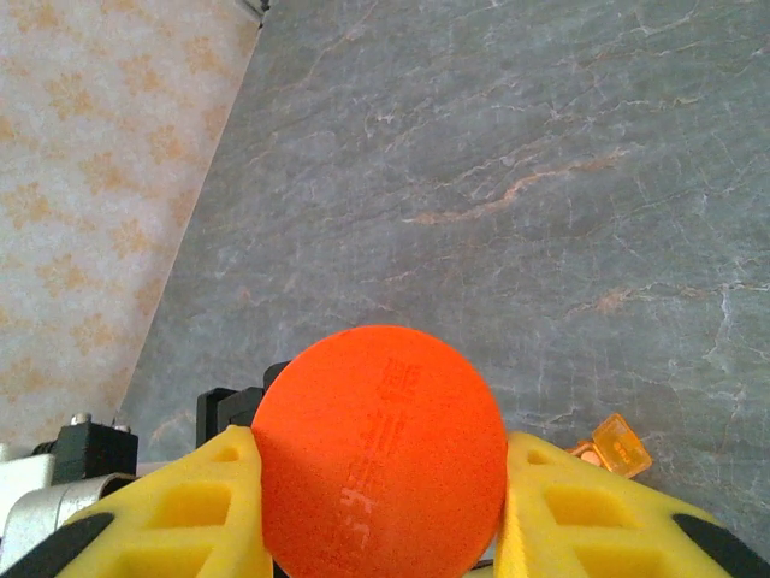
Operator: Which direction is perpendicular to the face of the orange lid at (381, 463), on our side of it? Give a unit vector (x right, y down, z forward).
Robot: x=-0.01, y=-0.40, z=-0.92
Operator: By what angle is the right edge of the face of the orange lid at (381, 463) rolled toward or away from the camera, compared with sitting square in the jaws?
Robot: 0°
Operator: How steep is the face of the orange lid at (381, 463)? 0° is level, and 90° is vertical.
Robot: 36°
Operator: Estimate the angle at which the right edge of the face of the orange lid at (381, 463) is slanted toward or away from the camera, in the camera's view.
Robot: Toward by 1°
